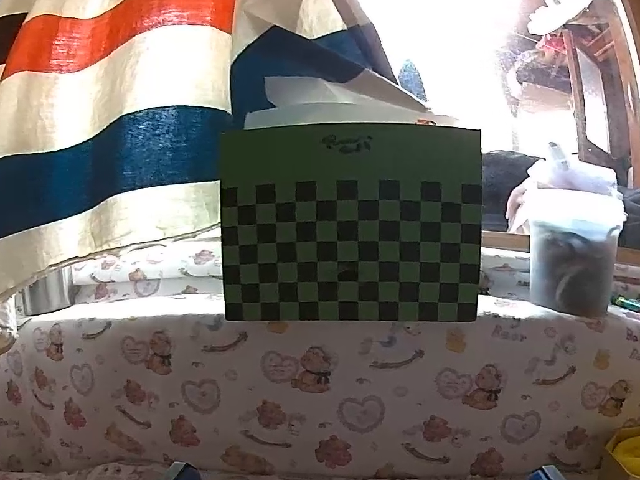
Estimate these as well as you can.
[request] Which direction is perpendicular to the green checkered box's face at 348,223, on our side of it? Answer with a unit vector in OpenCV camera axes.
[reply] (-0.12, 0.04, -0.99)
